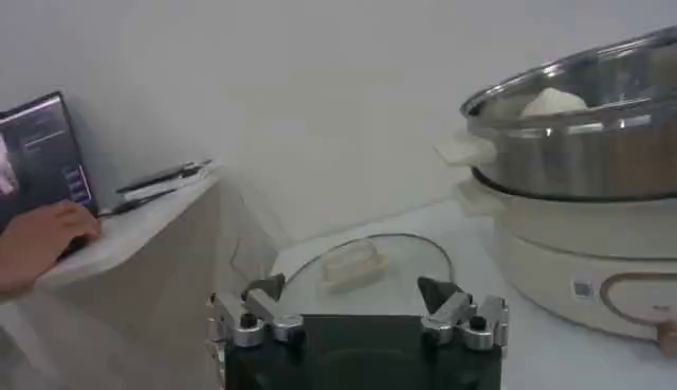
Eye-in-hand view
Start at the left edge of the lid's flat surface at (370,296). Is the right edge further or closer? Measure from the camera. closer
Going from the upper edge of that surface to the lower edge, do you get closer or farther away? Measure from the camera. closer
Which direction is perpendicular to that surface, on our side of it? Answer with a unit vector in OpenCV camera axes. (-0.34, -0.88, -0.34)
